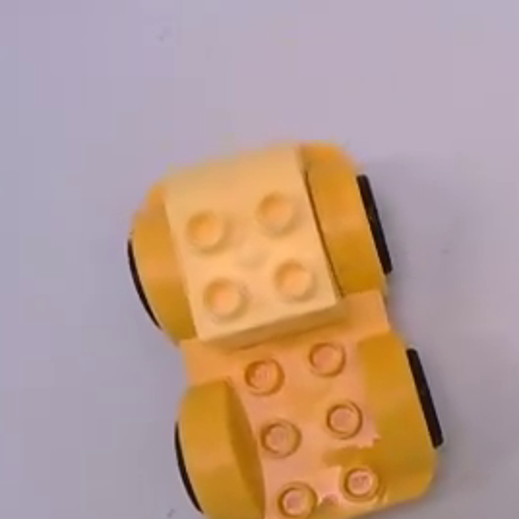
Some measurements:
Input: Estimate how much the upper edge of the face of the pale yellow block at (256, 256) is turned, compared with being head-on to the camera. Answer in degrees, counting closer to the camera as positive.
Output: -11
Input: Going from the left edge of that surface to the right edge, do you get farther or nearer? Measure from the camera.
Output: nearer
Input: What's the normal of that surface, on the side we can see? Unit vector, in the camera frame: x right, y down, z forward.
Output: [-0.19, -0.18, -0.97]
